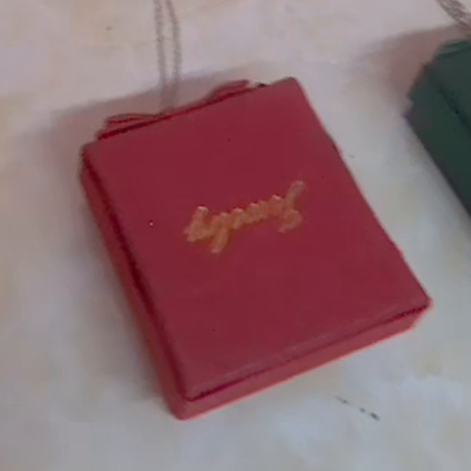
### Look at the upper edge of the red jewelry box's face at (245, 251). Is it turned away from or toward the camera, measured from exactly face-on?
away

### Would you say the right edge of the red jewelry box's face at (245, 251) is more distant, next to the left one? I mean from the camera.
yes

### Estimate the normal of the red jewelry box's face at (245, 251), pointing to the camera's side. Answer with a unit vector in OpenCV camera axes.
[0.21, -0.41, -0.89]

